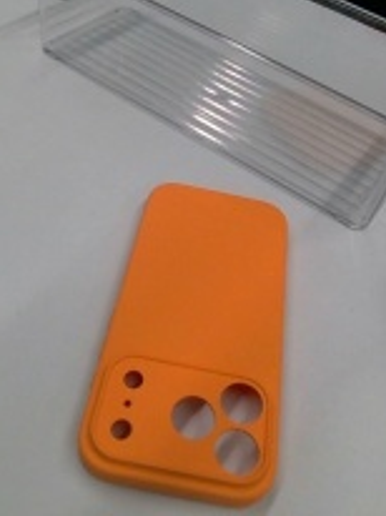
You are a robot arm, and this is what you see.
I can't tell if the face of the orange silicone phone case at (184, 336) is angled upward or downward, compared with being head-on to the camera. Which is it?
Up
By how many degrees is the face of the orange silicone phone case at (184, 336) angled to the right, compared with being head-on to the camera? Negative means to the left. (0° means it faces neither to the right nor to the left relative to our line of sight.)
8
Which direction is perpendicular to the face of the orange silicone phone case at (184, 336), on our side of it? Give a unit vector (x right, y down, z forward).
x=0.14, y=-0.62, z=-0.77
